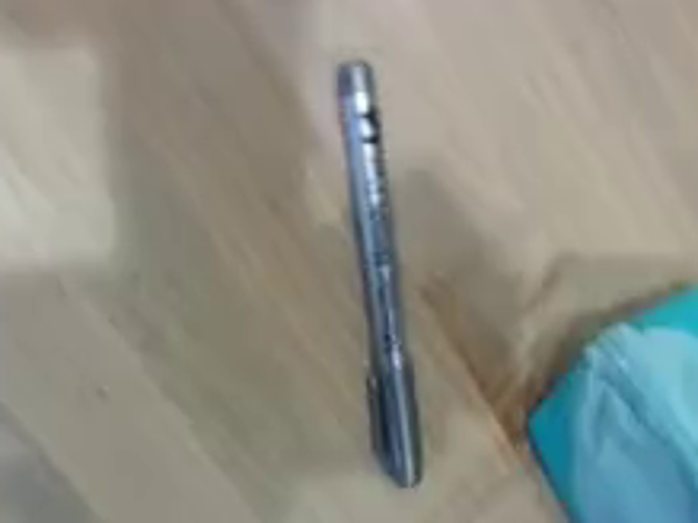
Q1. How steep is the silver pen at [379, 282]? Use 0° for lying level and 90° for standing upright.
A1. 3 degrees.

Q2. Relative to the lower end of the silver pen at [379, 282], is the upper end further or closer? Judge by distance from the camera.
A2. Closer.

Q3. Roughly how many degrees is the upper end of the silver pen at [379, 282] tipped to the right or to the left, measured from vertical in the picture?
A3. 7 degrees to the left.

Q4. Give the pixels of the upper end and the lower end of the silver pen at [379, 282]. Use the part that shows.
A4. [353, 61] and [403, 487]

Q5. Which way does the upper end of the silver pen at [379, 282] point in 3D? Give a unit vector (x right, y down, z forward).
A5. x=-0.14, y=-0.98, z=-0.16

